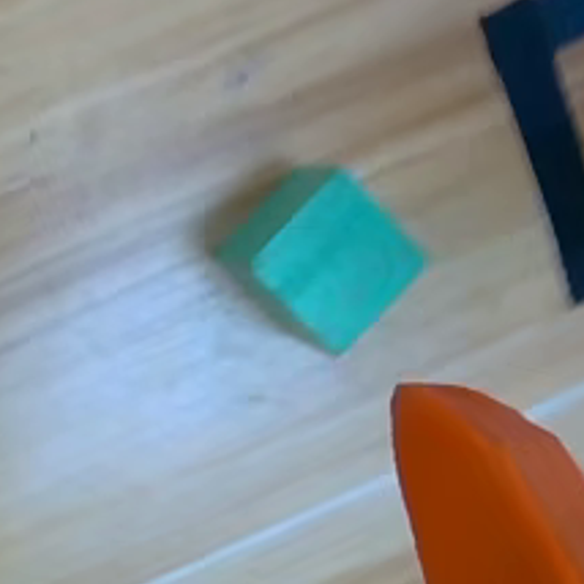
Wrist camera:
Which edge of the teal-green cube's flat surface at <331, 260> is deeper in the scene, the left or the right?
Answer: Right
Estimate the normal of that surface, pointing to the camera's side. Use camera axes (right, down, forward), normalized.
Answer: x=0.32, y=0.09, z=-0.94
